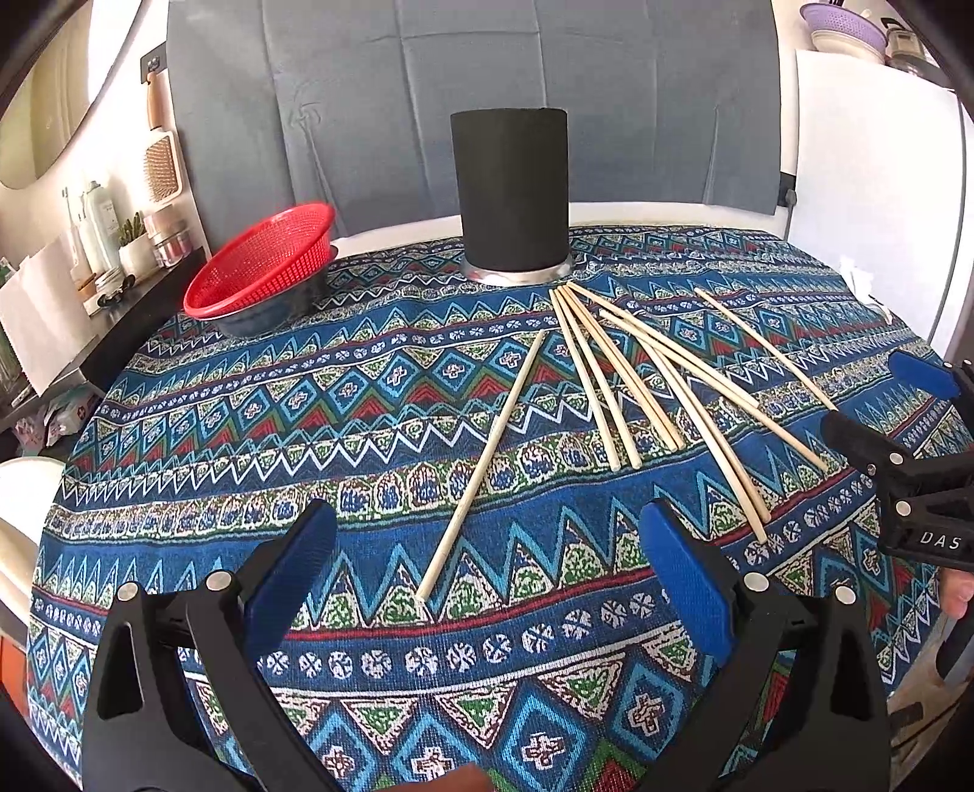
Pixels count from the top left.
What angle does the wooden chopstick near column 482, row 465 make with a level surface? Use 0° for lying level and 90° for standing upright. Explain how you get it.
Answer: Ends: upper column 543, row 327; lower column 419, row 600
Axis, lower to upper (right, down, forward): x=0.33, y=-0.64, z=0.69
Up: x=-0.08, y=-0.75, z=-0.65
Result: 0°.
